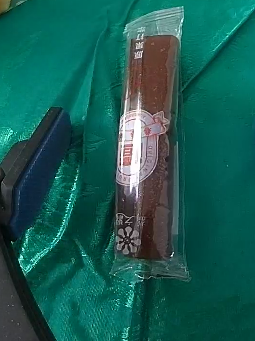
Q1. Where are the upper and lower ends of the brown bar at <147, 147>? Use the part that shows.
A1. <152, 34> and <142, 259>

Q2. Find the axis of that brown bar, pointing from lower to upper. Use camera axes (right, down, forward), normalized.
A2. [0.07, -0.98, 0.19]

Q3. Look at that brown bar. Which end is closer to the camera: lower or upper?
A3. lower

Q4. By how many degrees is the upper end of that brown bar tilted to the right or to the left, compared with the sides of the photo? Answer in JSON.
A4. {"direction": "right", "degrees": 3}

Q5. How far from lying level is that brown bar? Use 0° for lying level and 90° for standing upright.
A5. 1°

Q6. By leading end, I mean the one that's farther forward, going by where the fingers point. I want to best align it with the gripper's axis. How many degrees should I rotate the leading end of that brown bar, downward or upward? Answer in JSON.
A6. {"turn": "down", "degrees": 38}

